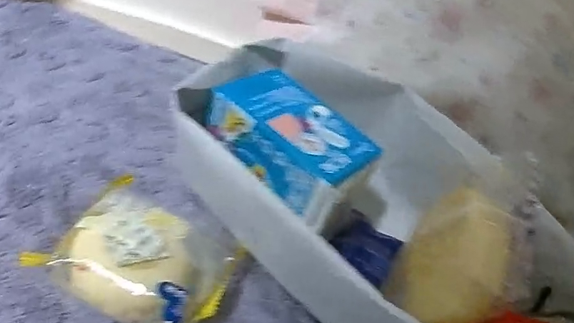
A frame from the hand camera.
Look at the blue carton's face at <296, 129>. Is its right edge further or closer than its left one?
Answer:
further
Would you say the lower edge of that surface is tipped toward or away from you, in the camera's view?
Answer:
toward
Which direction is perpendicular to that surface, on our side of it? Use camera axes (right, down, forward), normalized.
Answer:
[0.27, -0.70, -0.67]
